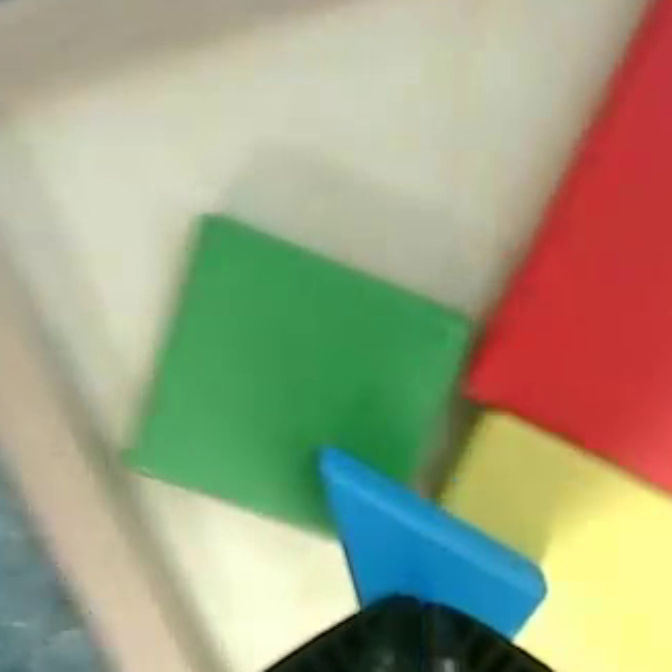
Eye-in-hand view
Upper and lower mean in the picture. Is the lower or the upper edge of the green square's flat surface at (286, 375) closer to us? Upper
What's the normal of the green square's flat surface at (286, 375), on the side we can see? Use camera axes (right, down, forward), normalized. [-0.06, 0.23, -0.97]
